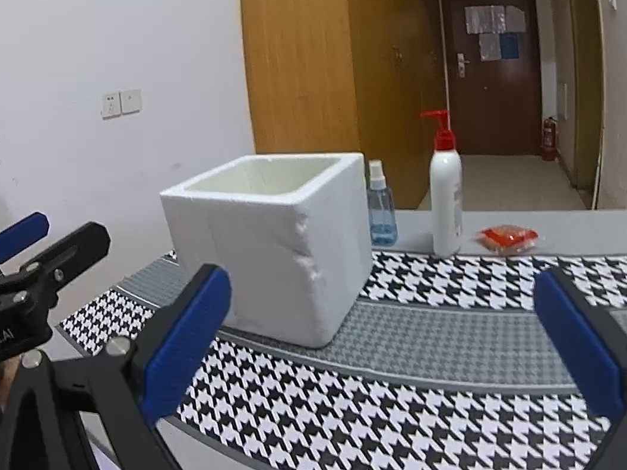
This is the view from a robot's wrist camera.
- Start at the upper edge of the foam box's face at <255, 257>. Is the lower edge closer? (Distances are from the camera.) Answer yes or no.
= no
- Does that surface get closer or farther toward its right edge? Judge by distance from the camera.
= closer
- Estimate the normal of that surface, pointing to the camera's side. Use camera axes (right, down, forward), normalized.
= (-0.40, 0.43, -0.81)
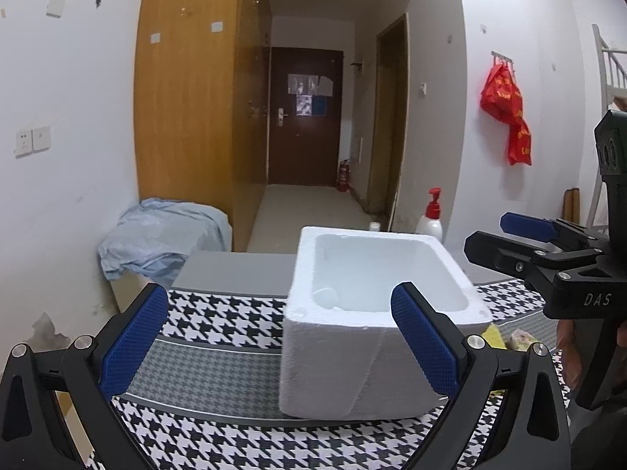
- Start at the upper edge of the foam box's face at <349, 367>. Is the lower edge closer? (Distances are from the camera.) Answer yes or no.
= no
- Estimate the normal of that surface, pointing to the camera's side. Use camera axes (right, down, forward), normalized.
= (-0.03, 0.42, -0.91)
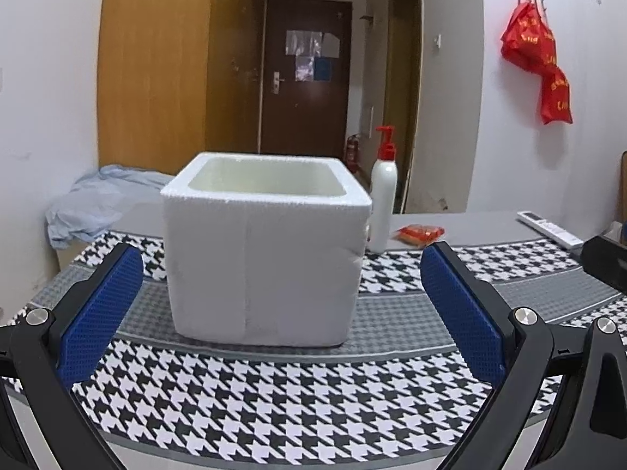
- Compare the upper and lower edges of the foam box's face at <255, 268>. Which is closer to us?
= upper
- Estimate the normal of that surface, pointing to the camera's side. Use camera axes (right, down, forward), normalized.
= (0.14, 0.43, -0.89)
